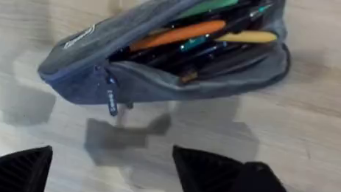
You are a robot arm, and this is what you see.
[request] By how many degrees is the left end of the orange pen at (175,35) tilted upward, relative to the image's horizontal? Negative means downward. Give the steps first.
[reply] Ends: left (129,47); right (225,23)
Result: -14
